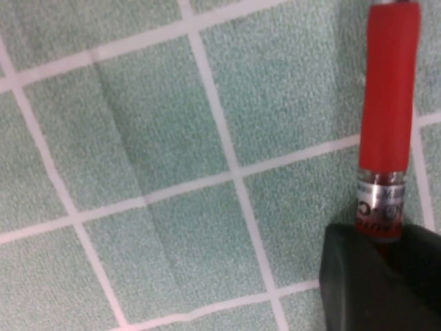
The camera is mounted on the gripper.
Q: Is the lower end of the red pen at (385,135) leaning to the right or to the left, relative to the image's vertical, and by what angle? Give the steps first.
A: Ends: lower (376,259); upper (396,2)
Result: left by 4 degrees
